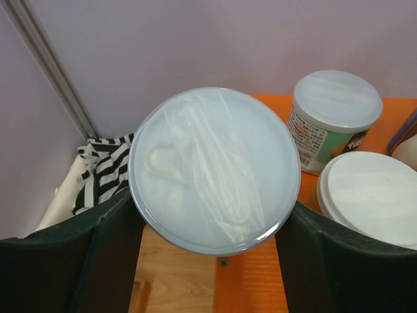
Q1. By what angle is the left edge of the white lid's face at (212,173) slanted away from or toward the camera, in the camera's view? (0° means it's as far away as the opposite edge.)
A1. toward by 4 deg

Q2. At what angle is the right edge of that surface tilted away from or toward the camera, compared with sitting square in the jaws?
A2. away by 4 deg

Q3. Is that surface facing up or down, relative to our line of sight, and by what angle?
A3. up by 19 deg

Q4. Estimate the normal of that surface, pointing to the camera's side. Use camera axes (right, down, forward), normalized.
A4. (0.05, -0.39, -0.92)

